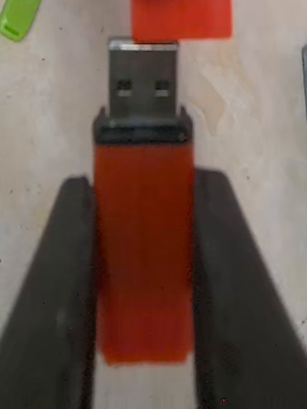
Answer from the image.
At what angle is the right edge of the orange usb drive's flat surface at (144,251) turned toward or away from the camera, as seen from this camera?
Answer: 0°.
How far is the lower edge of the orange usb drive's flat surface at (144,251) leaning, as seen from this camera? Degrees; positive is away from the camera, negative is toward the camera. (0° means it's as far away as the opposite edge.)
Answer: 30
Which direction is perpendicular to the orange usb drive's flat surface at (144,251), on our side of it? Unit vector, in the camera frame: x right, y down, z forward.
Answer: x=0.01, y=0.44, z=-0.90
